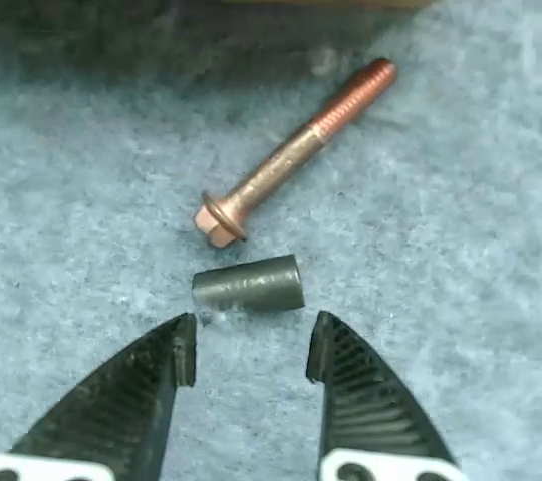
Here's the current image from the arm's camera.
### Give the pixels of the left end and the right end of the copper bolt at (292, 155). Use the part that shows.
(205, 236) and (392, 63)

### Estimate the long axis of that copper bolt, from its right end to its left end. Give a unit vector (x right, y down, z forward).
x=-0.74, y=0.67, z=0.05

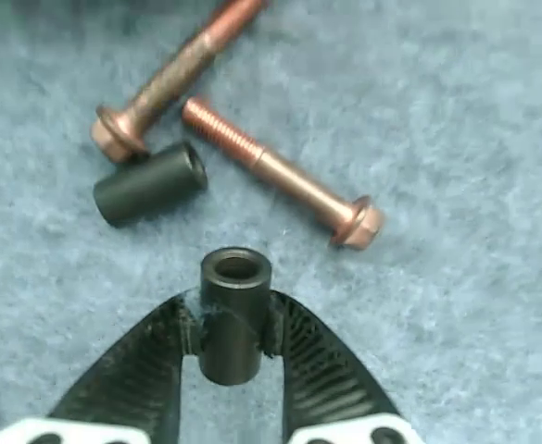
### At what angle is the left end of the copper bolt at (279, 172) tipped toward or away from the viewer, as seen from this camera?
0°.

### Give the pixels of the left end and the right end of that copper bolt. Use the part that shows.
(184, 106) and (373, 238)

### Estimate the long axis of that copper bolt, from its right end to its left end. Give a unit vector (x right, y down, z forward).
x=-0.82, y=-0.57, z=-0.04

